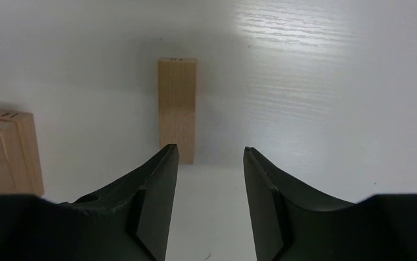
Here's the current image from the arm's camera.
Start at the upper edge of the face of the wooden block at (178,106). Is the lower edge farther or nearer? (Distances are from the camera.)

Farther.

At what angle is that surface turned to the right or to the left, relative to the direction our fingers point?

0 degrees.

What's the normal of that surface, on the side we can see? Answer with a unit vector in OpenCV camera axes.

(-0.01, 0.45, -0.89)

